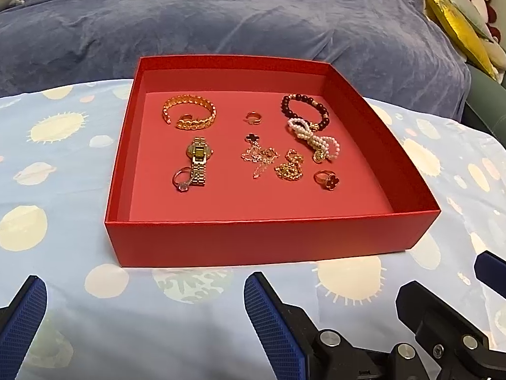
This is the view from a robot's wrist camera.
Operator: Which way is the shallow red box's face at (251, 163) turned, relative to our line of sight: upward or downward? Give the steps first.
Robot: Normal (right, down, forward): (0.17, -0.67, -0.72)
Result: up
